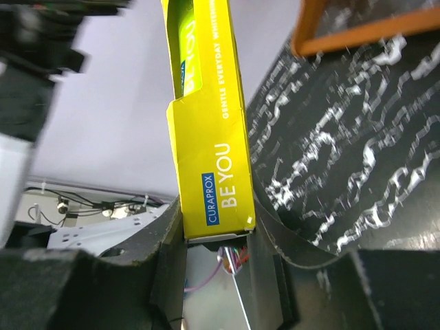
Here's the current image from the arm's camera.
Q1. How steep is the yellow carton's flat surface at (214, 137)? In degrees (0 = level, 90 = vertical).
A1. 59 degrees

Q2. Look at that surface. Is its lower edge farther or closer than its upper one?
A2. Closer

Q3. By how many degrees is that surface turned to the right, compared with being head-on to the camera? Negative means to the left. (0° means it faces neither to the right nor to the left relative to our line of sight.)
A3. -2

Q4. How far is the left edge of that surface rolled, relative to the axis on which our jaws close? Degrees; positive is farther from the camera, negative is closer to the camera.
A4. 0

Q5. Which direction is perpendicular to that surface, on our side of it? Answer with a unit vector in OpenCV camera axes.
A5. x=-0.02, y=-0.13, z=-0.99

